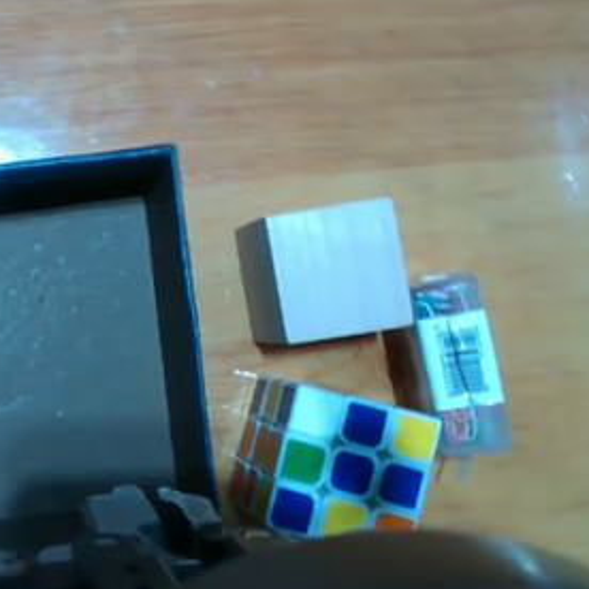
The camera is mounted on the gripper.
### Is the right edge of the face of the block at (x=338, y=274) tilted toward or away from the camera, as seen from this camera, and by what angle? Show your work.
Normal (right, down, forward): x=0.27, y=-0.02, z=-0.96
Result: Away from the camera by 18 deg

